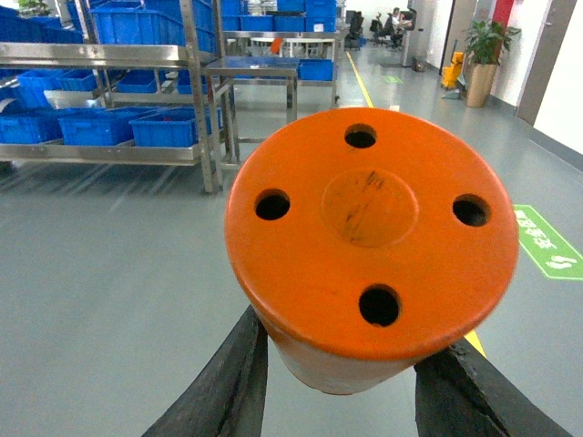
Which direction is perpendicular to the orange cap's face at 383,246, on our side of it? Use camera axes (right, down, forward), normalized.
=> (-0.05, -0.06, -1.00)
